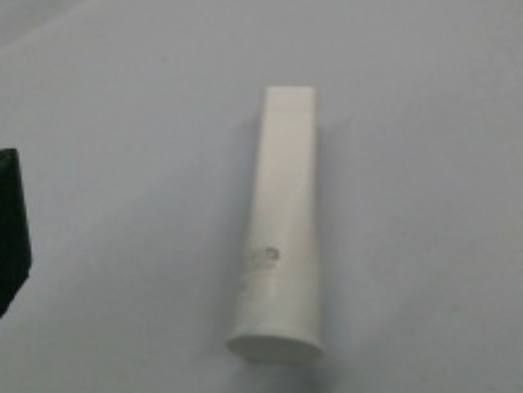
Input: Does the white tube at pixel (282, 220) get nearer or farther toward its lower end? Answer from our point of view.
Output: Nearer.
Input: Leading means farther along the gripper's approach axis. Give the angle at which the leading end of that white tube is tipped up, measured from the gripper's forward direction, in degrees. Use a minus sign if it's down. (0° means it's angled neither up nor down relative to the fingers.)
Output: 37
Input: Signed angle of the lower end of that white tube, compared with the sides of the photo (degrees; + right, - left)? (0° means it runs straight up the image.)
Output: -2
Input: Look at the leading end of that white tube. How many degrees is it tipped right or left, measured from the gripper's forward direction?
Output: 6° right.
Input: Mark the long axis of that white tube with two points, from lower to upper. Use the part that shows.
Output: (276, 362) and (288, 86)
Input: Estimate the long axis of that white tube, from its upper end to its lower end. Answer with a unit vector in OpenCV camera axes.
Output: (-0.06, 0.85, -0.53)
